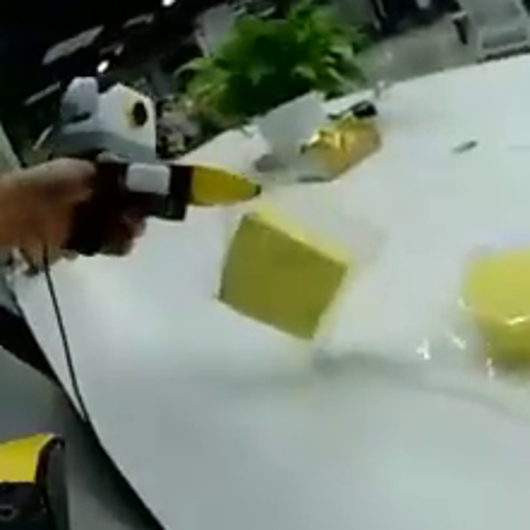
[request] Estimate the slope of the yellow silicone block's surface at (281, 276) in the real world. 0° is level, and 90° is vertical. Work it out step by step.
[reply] Normal (right, down, forward): (-0.31, 0.10, -0.94)
Up: (-0.45, -0.82, -0.35)
Result: 67°.
